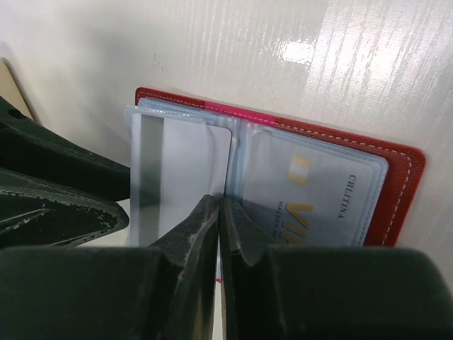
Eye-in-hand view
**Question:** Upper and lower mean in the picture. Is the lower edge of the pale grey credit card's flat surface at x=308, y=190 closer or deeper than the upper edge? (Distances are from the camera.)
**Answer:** Deeper.

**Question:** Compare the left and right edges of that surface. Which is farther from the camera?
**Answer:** The left edge.

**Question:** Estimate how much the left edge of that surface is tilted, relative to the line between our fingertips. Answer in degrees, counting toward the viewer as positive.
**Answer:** -34

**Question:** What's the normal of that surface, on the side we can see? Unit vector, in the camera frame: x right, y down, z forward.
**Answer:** x=-0.56, y=0.15, z=-0.81

